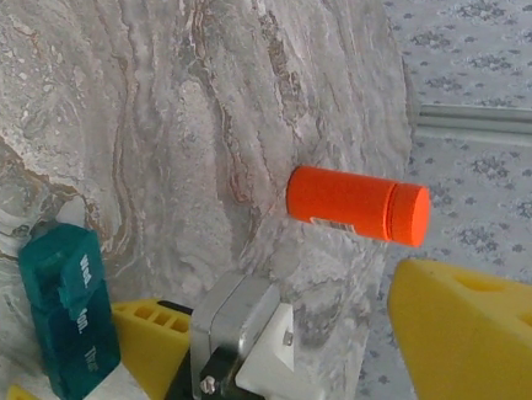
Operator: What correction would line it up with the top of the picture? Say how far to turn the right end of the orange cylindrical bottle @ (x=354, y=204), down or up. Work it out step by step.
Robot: Ends: right (x=428, y=221); left (x=287, y=188)
Result: Turn it up by 13°.
